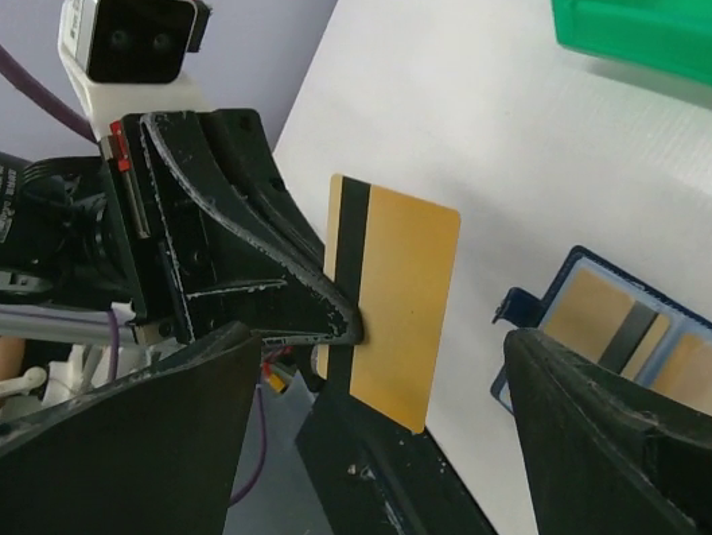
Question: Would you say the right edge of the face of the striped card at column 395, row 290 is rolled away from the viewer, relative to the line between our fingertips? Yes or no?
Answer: No

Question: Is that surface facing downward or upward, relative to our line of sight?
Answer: Down

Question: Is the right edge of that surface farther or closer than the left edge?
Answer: Closer

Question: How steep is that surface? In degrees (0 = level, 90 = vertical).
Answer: 26 deg

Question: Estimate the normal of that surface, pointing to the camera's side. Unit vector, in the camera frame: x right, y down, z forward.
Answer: (-0.66, 0.20, -0.72)

